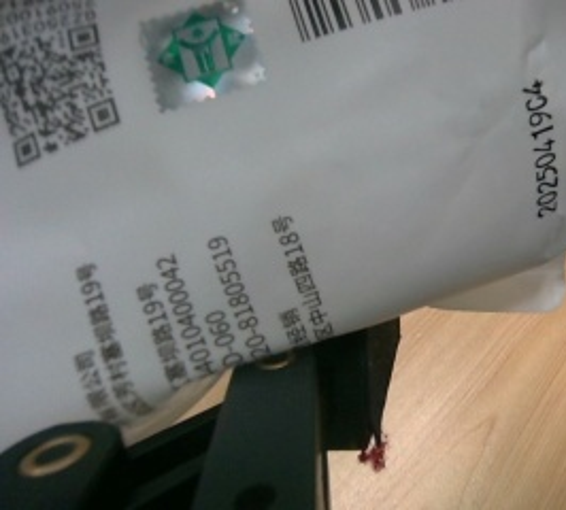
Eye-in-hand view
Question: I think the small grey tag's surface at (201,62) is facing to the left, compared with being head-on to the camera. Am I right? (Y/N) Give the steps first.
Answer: Normal (right, down, forward): x=-0.20, y=-0.05, z=-0.98
Result: Y

